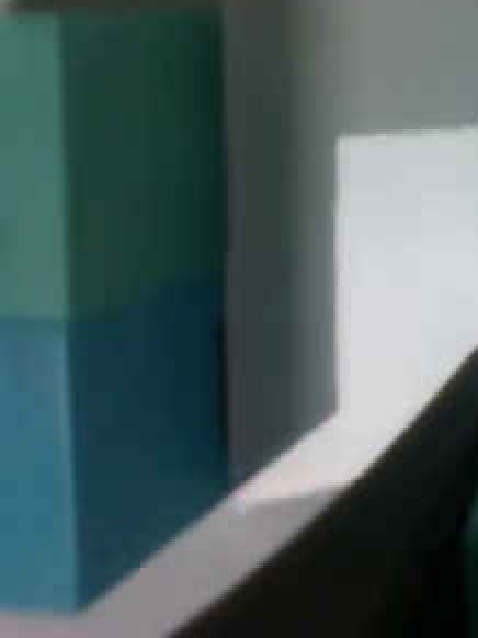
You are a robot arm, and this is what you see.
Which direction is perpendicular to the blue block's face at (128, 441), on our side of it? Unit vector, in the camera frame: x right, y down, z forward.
(0.89, 0.04, -0.45)
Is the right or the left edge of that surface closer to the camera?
left
